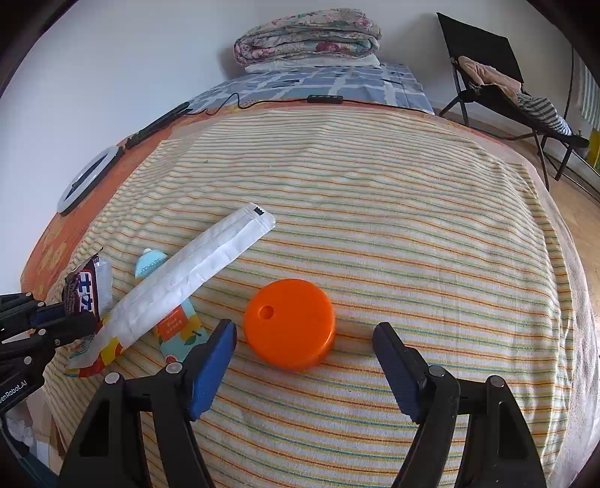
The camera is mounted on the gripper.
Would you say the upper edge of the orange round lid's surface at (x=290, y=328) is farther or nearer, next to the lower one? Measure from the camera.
farther
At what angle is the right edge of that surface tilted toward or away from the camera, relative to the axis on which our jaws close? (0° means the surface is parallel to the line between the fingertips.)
8 degrees toward the camera
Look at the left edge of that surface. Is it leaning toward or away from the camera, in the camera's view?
away from the camera
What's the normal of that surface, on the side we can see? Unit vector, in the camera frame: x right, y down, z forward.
(-0.14, -0.59, -0.79)
